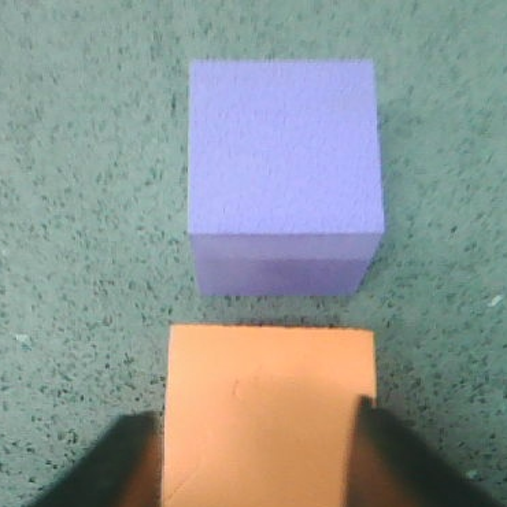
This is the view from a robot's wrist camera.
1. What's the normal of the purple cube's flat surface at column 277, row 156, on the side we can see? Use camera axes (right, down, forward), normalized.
[-0.01, -0.35, -0.94]
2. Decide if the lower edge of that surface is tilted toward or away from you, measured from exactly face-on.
Toward me.
